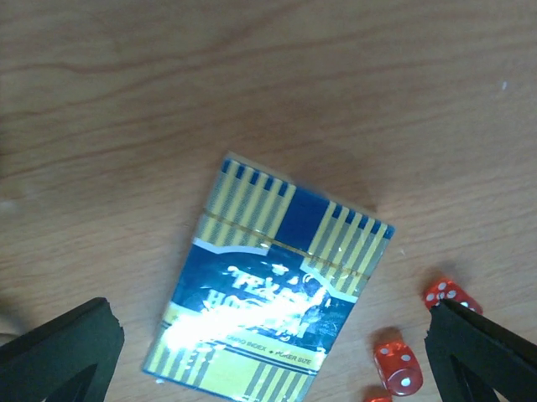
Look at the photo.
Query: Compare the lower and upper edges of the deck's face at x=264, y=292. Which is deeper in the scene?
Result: lower
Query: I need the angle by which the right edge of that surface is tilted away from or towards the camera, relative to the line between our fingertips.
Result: 4° away
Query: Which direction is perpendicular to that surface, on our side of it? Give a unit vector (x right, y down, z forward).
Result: [0.05, 0.23, -0.97]
